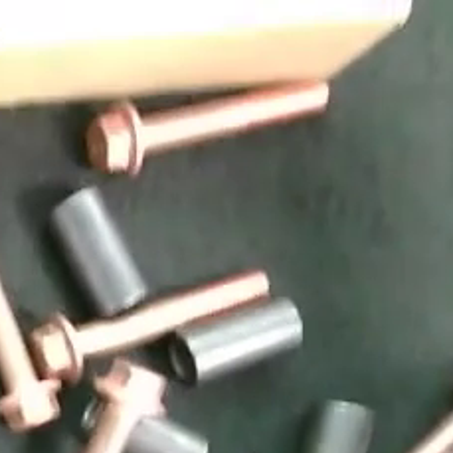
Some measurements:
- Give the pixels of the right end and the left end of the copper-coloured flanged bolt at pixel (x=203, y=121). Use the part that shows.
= (x=329, y=92) and (x=88, y=148)
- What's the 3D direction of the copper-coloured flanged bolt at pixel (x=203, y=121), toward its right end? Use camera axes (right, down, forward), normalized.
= x=0.82, y=-0.18, z=0.55
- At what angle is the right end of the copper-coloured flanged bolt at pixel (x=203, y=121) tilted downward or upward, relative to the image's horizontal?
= up by 13°
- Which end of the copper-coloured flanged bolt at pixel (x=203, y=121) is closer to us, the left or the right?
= left
